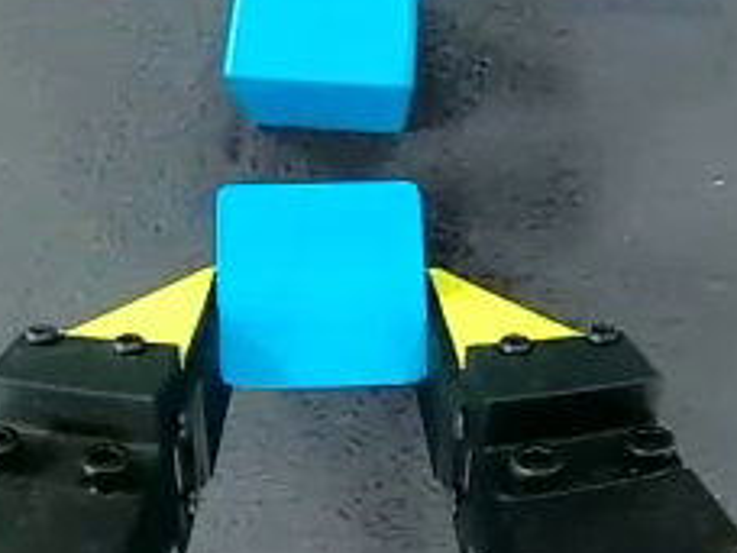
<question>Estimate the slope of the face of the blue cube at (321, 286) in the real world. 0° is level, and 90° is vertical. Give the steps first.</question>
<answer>Normal (right, down, forward): x=0.06, y=-0.06, z=-1.00
Up: x=0.00, y=-0.03, z=-1.00
Result: 4°</answer>
